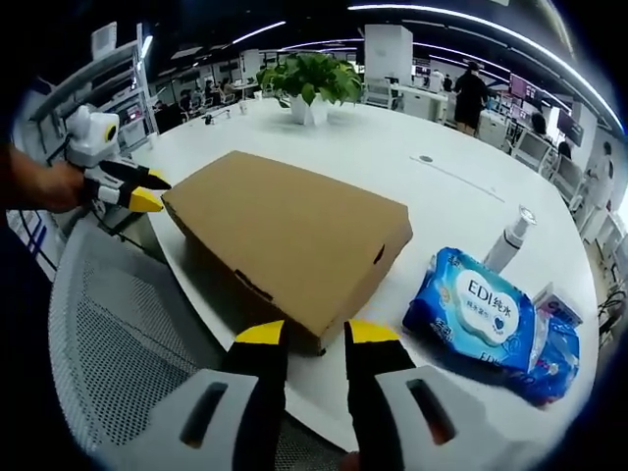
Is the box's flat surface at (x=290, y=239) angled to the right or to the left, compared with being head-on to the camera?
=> left
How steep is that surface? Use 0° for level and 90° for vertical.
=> 2 deg
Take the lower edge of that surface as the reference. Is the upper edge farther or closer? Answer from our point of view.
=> farther
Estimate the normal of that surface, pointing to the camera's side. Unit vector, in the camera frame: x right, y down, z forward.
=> [-0.08, -0.67, -0.74]
